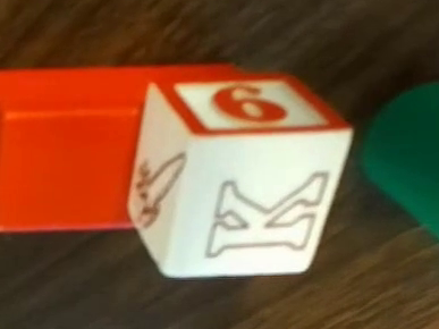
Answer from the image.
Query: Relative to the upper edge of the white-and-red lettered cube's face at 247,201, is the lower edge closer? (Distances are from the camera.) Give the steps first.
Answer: Normal (right, down, forward): (0.33, 0.43, -0.84)
Result: No
